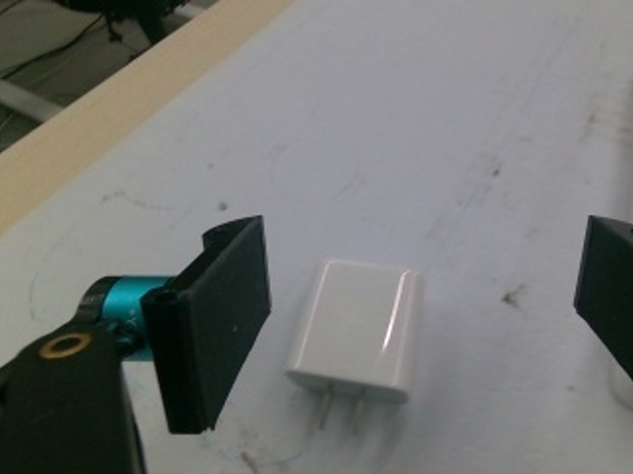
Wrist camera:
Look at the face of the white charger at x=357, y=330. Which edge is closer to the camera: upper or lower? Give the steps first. Normal (right, down, forward): [-0.18, -0.52, -0.84]
Result: Lower
